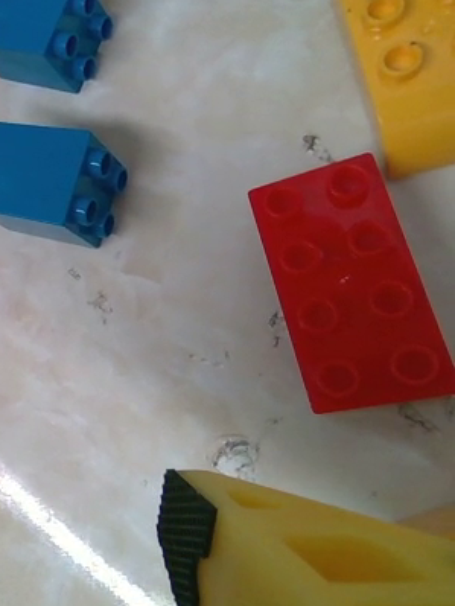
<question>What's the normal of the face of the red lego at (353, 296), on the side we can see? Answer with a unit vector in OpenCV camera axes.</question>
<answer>x=-0.19, y=-0.17, z=-0.97</answer>
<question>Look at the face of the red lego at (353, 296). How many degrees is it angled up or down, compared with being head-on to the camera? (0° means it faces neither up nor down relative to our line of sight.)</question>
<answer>up by 10°</answer>
